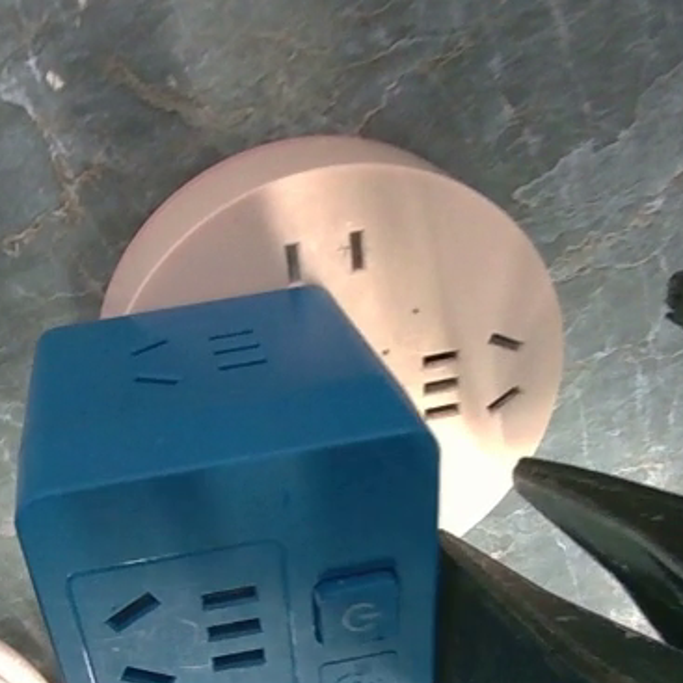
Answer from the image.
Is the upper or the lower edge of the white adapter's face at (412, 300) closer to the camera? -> upper
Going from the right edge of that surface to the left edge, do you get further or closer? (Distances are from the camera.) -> closer
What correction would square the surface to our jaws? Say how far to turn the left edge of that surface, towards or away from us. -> turn it 8 degrees away from us
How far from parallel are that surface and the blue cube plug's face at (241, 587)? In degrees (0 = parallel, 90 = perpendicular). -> 3 degrees
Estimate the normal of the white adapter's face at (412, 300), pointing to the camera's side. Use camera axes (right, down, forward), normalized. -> [0.28, 0.37, -0.88]
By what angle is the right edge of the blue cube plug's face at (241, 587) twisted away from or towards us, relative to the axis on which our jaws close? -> 7 degrees away
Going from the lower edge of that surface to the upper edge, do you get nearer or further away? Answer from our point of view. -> nearer
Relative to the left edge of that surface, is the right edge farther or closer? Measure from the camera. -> farther
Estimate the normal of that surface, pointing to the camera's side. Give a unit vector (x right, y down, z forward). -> [0.28, 0.33, -0.90]
